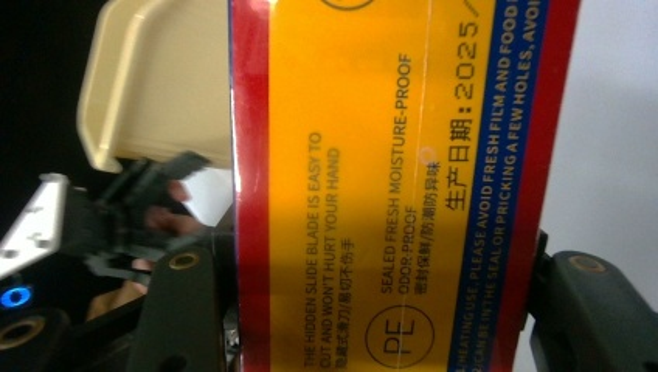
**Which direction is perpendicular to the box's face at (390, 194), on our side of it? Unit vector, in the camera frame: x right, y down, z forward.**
(-0.01, 0.22, -0.97)

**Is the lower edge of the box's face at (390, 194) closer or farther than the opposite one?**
Farther.

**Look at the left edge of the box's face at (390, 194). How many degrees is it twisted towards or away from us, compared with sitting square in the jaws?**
1 degree away from us.

